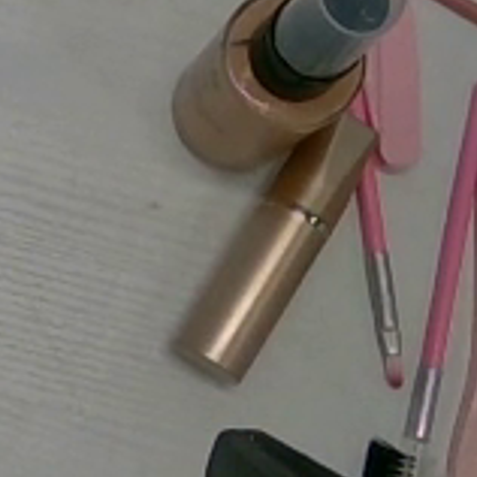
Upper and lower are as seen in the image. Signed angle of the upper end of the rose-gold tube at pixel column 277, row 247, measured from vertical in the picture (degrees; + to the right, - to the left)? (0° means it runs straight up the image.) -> 32
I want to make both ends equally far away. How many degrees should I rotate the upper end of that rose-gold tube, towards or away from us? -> Turn it 15 degrees towards us
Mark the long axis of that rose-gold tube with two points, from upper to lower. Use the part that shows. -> column 357, row 120 and column 201, row 369
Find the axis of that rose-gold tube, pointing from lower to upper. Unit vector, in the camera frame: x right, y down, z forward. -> [0.50, -0.83, 0.24]
